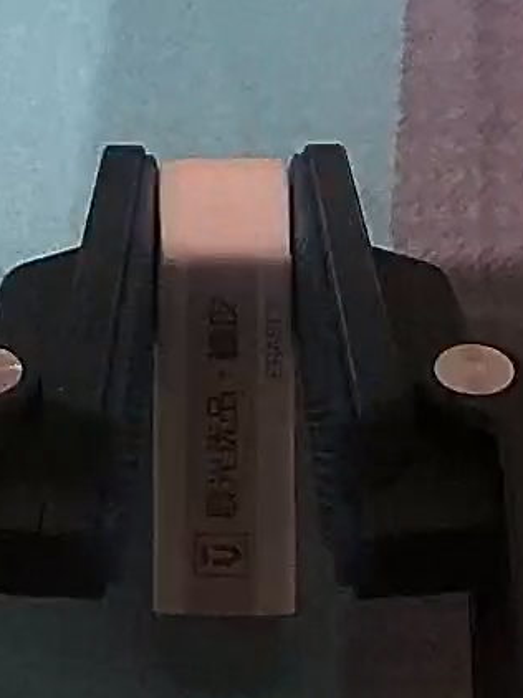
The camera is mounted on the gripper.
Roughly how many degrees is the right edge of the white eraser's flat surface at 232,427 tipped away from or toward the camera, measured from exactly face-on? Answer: 3° away from the camera
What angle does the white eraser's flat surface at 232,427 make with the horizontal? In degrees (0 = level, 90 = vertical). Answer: 10°
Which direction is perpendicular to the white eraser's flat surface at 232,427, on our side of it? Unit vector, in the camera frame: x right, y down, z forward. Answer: [0.07, 0.05, -1.00]
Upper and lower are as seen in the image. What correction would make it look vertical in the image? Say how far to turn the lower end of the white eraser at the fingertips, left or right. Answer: turn it 1° right
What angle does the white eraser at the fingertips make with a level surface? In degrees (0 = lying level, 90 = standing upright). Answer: 9°
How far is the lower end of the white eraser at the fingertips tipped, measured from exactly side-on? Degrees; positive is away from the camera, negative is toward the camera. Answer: 5
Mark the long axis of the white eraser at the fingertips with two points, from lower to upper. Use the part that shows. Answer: 222,619 and 228,159
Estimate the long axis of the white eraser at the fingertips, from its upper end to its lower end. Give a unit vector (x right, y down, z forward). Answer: [-0.01, 1.00, 0.05]
